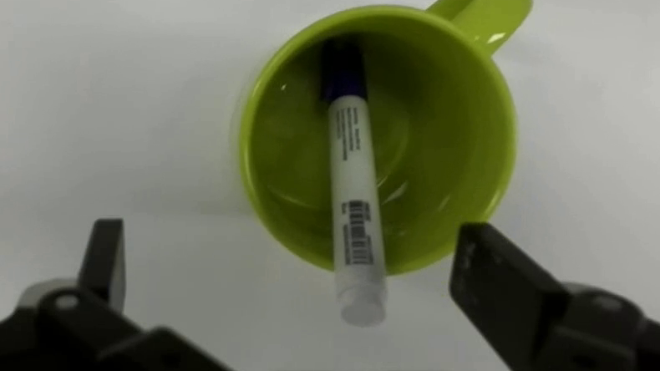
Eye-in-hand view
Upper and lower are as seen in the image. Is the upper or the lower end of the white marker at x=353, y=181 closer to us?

the lower end

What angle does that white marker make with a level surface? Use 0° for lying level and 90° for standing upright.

52 deg

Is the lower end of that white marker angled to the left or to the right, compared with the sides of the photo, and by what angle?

5 deg to the right

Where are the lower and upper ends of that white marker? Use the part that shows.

x=364, y=326 and x=341, y=39

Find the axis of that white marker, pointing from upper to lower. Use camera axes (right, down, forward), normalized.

[0.03, 0.71, -0.71]

